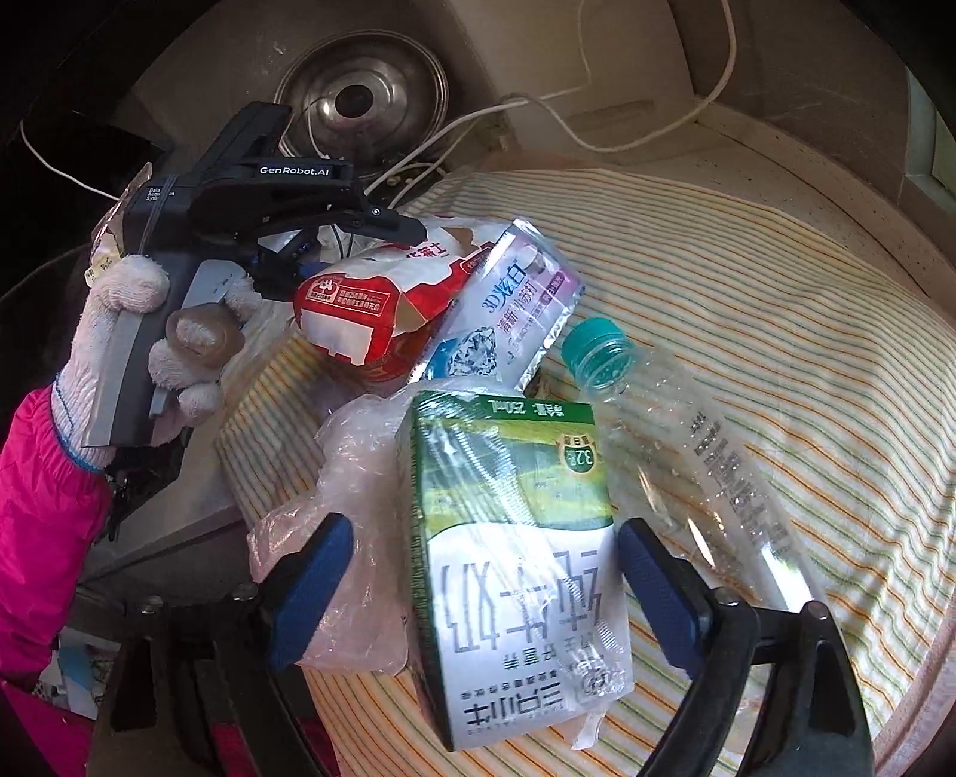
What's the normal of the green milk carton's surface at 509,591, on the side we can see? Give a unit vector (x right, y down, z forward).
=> [0.27, -0.41, -0.87]
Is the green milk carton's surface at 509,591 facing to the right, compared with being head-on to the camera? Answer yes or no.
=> yes
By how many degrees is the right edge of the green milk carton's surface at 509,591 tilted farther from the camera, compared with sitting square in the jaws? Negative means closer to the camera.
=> 16
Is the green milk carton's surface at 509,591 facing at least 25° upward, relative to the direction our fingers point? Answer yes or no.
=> yes
